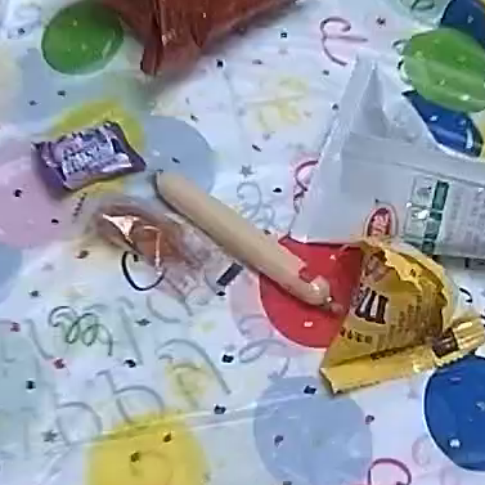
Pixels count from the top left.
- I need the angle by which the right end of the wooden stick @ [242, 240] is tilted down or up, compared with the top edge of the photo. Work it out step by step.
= Ends: right [329, 305]; left [155, 174]
Result: 37° down
